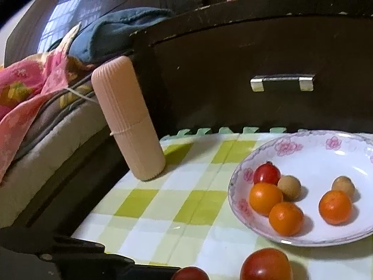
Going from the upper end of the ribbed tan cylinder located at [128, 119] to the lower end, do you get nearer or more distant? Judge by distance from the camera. more distant
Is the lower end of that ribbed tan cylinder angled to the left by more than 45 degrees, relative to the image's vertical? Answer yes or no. no
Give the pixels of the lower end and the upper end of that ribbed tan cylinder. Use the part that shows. [154, 177] and [106, 62]
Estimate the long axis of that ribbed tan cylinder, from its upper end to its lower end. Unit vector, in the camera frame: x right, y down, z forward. [0.32, 0.84, 0.43]
